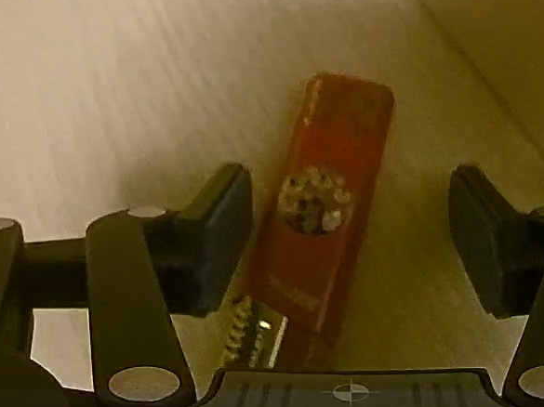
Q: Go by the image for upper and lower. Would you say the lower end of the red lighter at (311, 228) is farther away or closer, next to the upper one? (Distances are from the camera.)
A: Closer.
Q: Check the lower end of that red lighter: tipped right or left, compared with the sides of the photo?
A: Left.
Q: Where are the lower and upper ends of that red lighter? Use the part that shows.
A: (269, 378) and (353, 76)
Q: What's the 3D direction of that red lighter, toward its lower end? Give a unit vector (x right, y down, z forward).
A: (-0.28, 0.89, -0.37)
